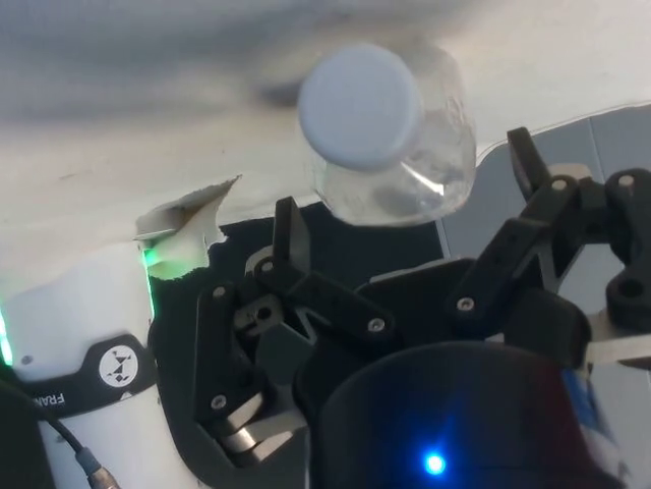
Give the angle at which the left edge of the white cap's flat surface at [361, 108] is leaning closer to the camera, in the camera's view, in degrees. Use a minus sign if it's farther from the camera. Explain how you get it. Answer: Normal (right, down, forward): x=-0.15, y=0.04, z=-0.99
Result: -5
